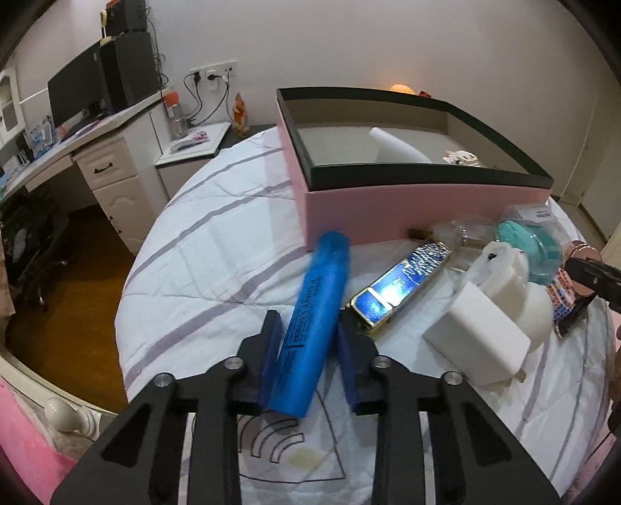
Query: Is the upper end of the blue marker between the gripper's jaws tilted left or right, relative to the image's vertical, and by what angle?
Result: Right by 17°
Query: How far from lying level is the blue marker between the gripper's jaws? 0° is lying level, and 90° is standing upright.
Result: 4°
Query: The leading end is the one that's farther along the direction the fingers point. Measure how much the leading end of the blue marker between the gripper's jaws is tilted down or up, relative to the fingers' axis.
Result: Up by 40°
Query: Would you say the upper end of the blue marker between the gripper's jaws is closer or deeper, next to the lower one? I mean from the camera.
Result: Deeper
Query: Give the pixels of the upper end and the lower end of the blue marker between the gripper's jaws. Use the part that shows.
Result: (338,232) and (284,413)
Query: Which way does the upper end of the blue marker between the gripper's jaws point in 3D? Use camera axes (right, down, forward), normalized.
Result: [0.27, -0.77, 0.57]
